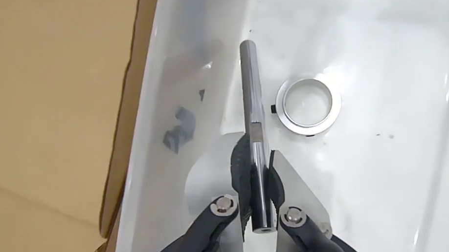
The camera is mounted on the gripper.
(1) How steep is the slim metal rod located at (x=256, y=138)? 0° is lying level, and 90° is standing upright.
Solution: 19°.
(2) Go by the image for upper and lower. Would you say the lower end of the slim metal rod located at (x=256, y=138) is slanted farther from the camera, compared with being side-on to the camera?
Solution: Nope.
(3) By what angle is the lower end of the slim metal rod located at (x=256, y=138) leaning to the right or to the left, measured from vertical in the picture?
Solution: Right by 4°.
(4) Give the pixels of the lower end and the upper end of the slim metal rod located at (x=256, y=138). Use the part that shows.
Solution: (x=263, y=233) and (x=248, y=39)
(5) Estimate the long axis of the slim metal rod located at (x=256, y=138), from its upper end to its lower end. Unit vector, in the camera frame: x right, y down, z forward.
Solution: [0.01, 0.88, -0.47]
